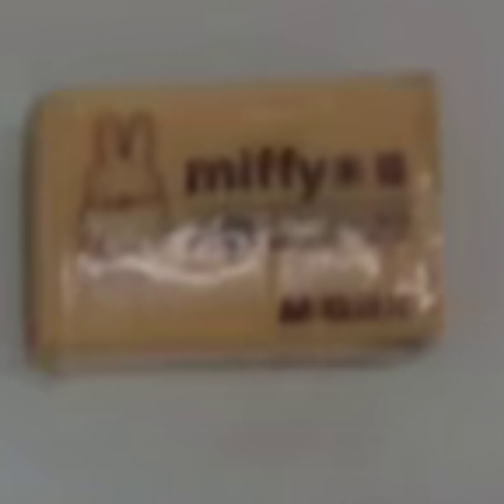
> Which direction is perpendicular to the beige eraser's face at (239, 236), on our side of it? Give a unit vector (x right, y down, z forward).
[0.15, -0.15, -0.98]
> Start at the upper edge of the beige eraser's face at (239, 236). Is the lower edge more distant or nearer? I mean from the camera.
Nearer.
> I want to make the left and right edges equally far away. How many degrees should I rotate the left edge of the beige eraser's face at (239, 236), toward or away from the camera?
Turn it away from the camera by 8 degrees.
